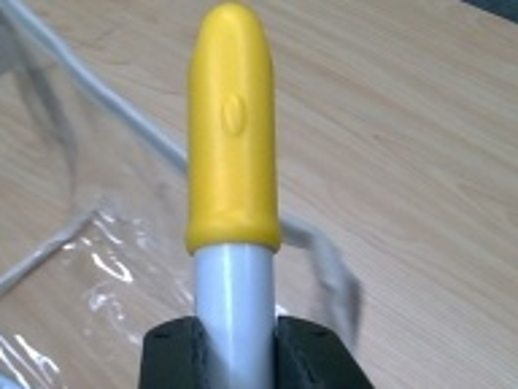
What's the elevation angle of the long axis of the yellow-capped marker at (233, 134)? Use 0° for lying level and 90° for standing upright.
17°
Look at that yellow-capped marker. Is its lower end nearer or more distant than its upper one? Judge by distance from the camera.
nearer
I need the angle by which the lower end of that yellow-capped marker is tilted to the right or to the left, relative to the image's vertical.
to the right by 2°
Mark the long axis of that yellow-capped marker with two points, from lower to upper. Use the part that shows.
(237, 253) and (228, 1)
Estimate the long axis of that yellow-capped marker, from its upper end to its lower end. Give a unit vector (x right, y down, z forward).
(0.05, 0.91, -0.41)
